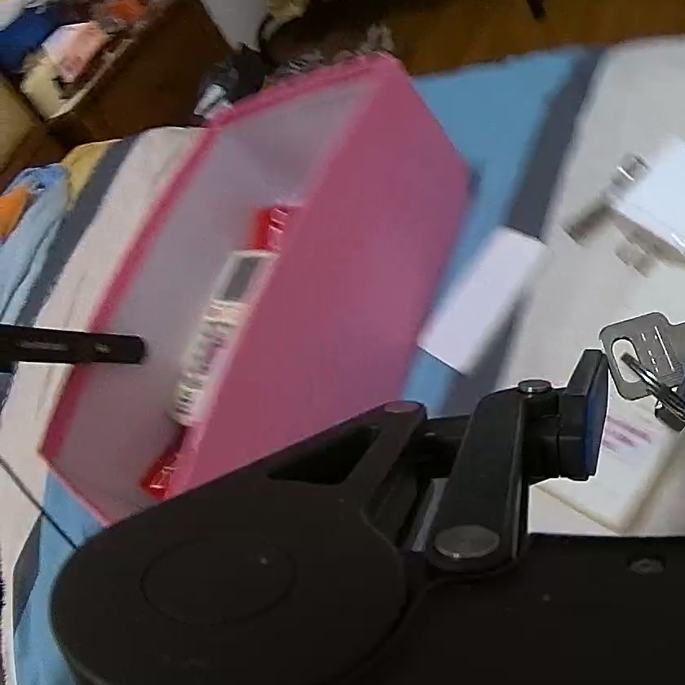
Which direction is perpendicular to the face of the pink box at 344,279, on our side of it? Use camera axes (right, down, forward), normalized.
[0.65, 0.03, -0.76]
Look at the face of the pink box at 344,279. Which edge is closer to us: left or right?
left
